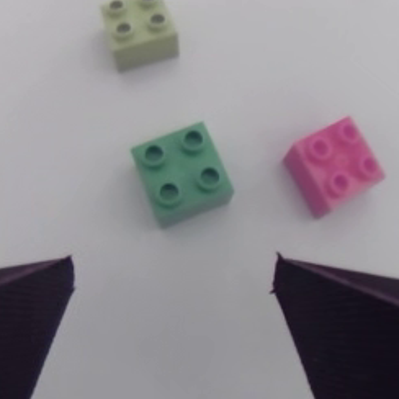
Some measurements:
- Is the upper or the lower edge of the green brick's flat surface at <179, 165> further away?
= upper
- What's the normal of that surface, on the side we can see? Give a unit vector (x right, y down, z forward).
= (0.04, -0.19, -0.98)
